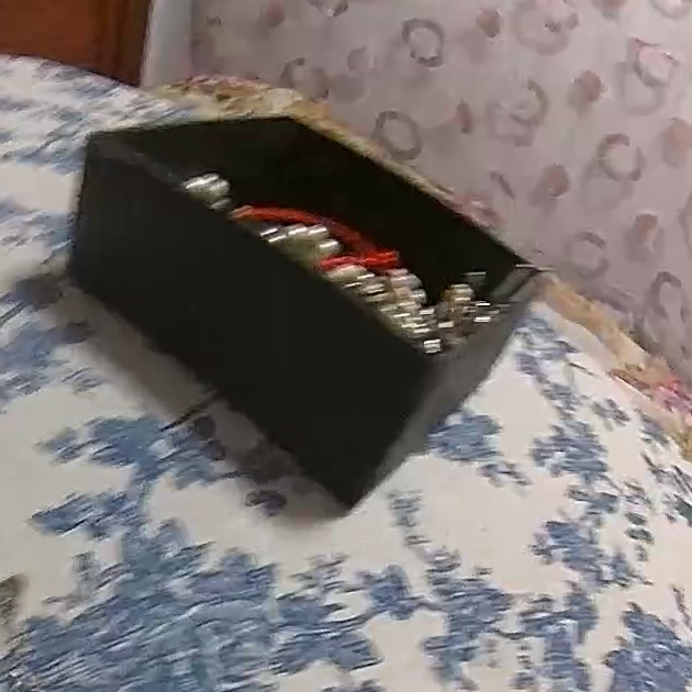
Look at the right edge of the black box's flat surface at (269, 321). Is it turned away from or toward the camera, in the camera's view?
toward
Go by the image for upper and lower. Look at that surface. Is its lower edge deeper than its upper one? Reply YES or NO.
YES
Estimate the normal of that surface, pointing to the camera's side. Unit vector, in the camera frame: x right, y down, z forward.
(-0.49, 0.29, -0.82)
